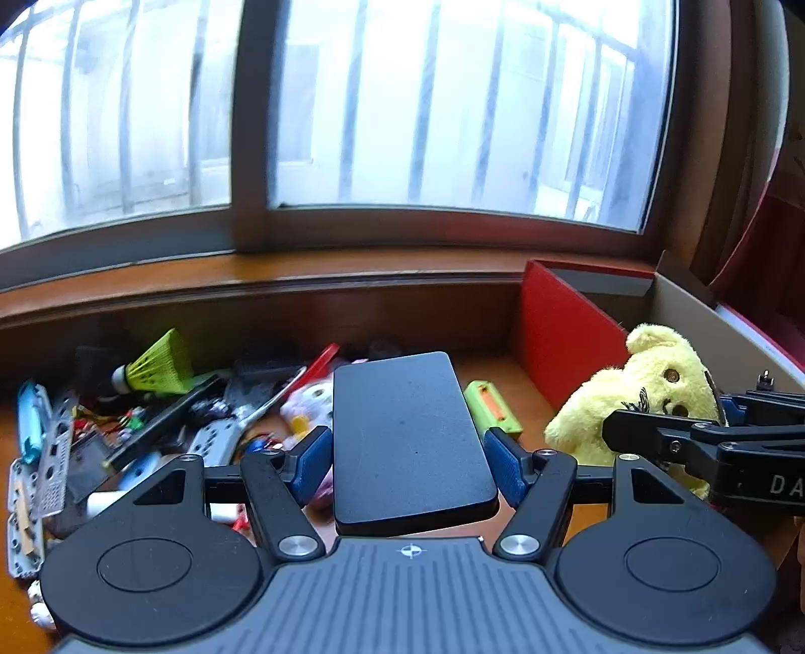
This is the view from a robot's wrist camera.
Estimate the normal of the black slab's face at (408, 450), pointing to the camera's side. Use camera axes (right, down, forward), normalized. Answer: x=-0.08, y=-0.84, z=-0.54
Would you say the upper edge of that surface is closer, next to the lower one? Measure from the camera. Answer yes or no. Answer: no
